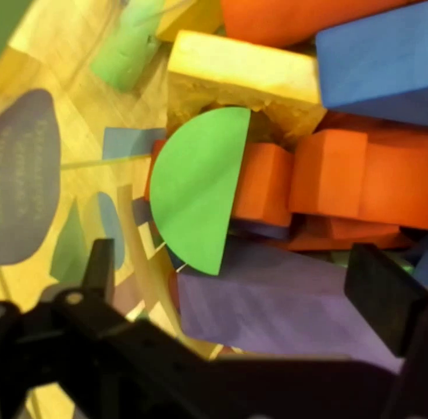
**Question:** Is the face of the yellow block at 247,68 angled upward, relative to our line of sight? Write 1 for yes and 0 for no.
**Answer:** 1

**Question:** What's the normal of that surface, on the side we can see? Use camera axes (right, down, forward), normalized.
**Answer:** [0.07, -0.14, -0.99]

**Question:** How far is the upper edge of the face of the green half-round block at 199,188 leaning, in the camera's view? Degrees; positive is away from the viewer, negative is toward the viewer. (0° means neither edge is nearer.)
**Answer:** 2

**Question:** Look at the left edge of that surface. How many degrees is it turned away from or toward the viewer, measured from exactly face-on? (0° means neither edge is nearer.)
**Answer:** 7 deg toward

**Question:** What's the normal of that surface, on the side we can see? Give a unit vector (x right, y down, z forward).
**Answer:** [0.15, 0.01, -0.99]

